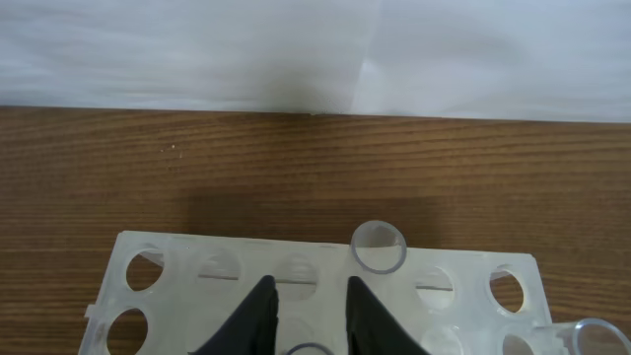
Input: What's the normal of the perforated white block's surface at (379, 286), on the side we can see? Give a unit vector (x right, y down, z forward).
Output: [0.04, -0.43, -0.90]
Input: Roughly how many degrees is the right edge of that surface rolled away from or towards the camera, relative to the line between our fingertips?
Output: 1 degree away from the camera.
